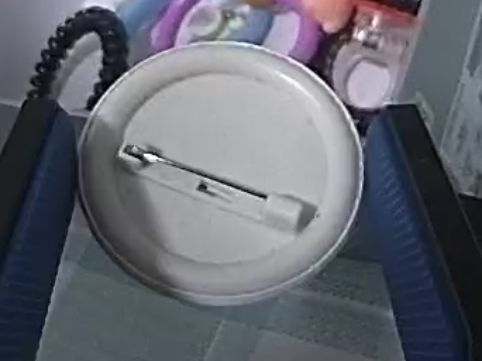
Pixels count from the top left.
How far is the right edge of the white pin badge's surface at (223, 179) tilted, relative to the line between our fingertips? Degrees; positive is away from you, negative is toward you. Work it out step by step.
Normal (right, down, forward): [0.03, -0.30, -0.95]
Line between the fingertips: [1.00, 0.00, 0.02]
Result: 0
